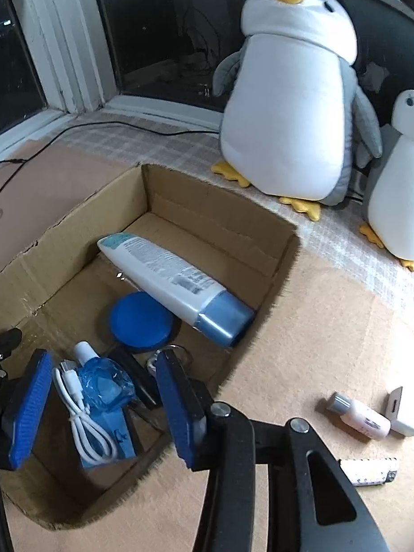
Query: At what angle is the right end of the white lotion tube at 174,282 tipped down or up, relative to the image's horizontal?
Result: 37 deg down
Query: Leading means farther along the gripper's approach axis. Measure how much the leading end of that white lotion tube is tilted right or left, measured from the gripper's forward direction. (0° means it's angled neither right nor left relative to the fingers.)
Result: 42 deg left
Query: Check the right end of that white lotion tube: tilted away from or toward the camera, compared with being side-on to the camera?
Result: toward the camera
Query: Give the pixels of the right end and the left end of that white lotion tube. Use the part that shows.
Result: 241,334 and 104,232
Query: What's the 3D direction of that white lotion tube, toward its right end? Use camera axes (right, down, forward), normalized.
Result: x=0.78, y=0.53, z=-0.32
